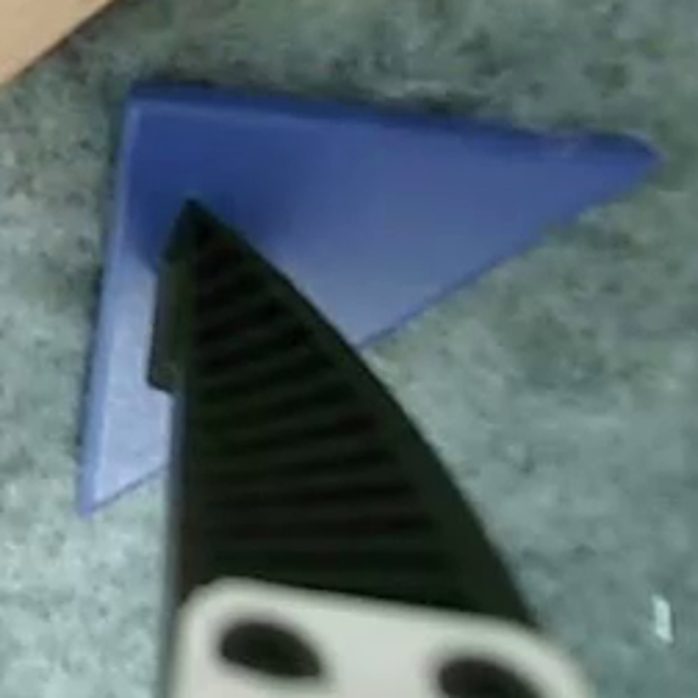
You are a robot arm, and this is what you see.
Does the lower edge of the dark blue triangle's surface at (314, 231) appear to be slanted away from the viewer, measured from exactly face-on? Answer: Yes
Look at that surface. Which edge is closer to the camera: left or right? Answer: Left
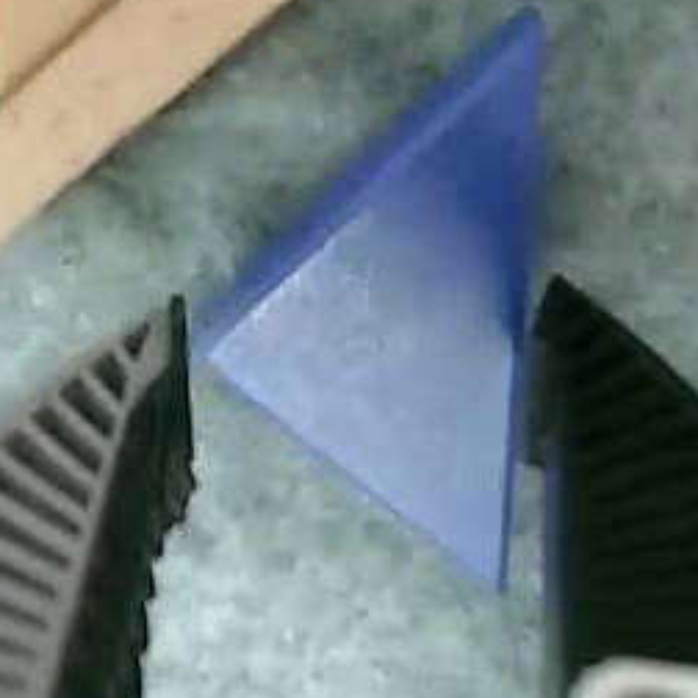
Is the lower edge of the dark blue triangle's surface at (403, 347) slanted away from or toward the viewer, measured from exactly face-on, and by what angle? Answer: Away by 27 degrees
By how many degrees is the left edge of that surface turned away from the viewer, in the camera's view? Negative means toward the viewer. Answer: -7
